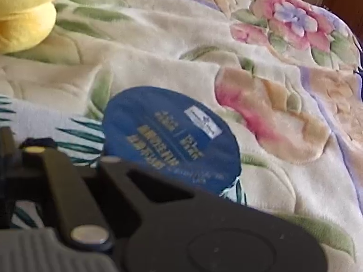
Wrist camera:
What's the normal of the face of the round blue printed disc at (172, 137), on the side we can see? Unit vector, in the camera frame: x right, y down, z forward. x=0.41, y=-0.65, z=-0.64
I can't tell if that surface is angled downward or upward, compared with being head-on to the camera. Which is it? up
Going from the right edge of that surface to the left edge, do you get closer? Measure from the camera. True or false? true
